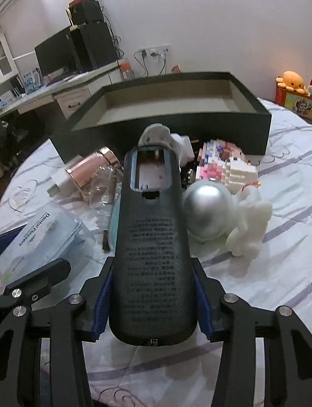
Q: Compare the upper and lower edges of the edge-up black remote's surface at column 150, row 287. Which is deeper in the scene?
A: the upper edge
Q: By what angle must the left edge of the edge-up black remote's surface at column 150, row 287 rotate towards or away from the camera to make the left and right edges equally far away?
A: turn it towards the camera by 5 deg
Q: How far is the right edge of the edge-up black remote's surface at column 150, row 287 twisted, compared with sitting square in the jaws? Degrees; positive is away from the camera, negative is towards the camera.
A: -5
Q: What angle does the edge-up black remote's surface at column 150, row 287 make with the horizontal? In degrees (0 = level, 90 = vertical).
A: 6 deg
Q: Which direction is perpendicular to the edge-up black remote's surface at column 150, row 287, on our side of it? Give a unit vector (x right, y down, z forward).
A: x=-0.06, y=-0.63, z=-0.77
